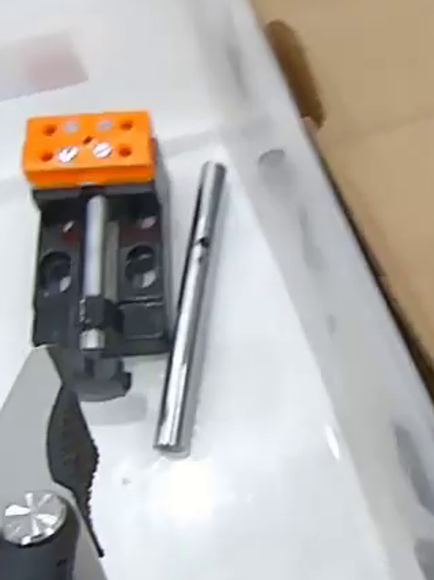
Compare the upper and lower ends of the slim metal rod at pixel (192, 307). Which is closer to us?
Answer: The lower end
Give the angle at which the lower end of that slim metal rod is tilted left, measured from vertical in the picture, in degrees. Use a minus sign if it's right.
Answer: 9
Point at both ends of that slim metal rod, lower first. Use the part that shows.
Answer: (170, 454) and (214, 161)
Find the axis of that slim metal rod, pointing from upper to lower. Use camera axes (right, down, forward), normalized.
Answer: (-0.13, 0.91, -0.39)
